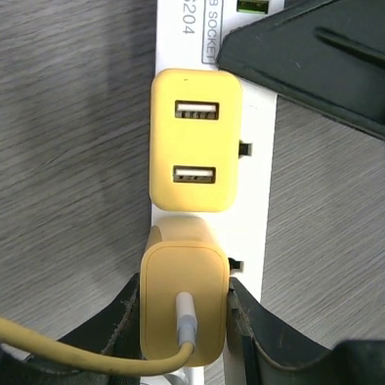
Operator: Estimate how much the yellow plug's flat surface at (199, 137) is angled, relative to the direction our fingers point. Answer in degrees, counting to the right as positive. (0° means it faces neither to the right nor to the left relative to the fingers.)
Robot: 6
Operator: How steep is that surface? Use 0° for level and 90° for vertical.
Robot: 23°
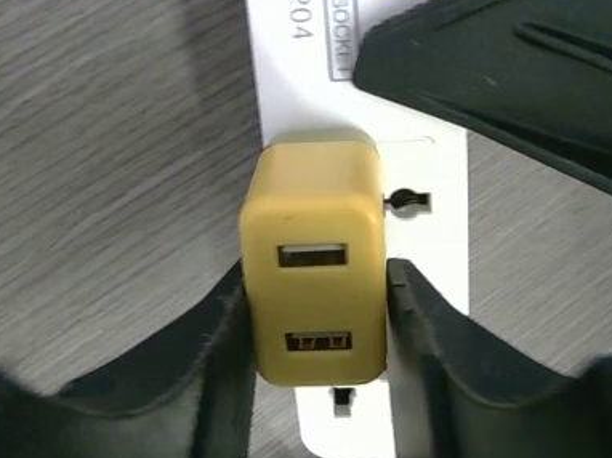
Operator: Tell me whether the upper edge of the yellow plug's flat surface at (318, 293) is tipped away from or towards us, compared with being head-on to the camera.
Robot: towards us
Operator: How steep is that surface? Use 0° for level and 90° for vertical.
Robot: 22°
